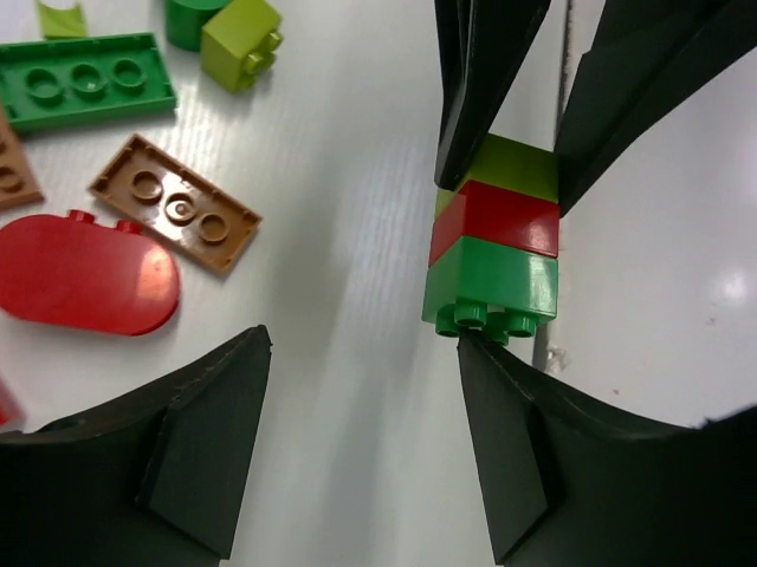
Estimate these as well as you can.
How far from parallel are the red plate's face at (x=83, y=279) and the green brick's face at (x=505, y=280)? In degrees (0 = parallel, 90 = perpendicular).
17 degrees.
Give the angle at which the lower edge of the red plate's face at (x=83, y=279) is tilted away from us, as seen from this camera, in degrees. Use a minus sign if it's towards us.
-7
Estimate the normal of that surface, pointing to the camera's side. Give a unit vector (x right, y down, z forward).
[0.39, -0.12, -0.91]
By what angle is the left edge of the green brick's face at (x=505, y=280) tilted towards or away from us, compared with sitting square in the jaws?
Towards us by 9 degrees.
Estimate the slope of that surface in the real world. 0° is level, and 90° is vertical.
16 degrees.
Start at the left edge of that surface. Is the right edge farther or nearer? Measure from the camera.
Farther.
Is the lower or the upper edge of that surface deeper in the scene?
The upper edge.
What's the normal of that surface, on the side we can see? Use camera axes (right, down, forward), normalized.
[0.15, -0.28, -0.95]
